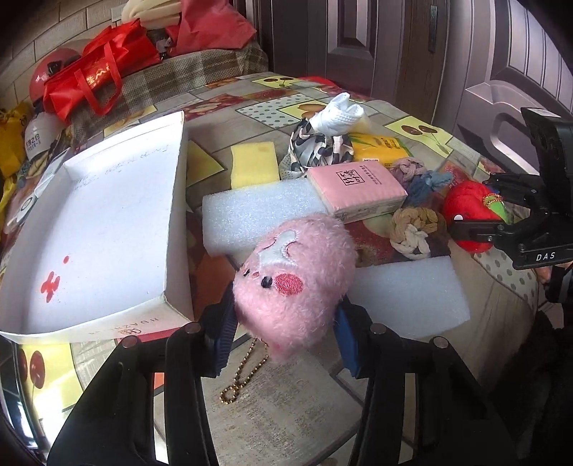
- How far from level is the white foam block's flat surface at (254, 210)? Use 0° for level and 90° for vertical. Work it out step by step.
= Normal (right, down, forward): [0.00, -0.59, -0.81]
Up: [0.00, -0.63, -0.77]
Result: 3 degrees.
